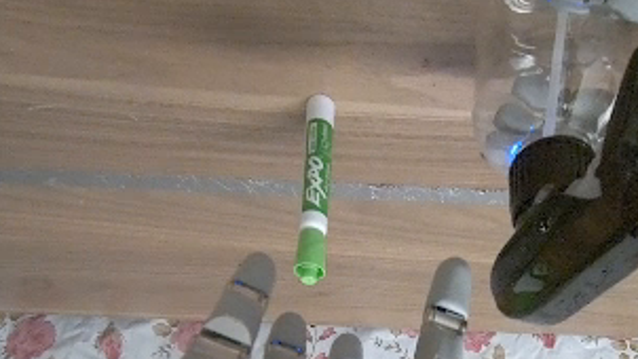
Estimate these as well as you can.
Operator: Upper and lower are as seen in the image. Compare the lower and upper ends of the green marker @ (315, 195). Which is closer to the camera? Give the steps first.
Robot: Ends: upper (322, 95); lower (309, 284)
Axis, lower to upper (right, down, forward): (0.08, -0.79, 0.61)
Result: lower
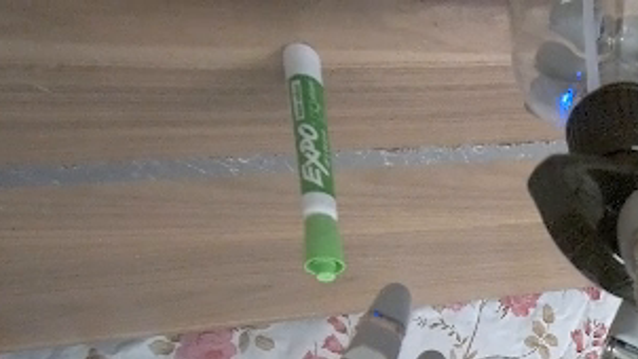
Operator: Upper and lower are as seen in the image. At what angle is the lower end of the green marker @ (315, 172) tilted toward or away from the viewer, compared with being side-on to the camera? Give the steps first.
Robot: Ends: lower (326, 282); upper (301, 44)
Axis, upper to lower (right, down, forward): (0.03, 0.82, -0.58)
Result: toward by 37 degrees
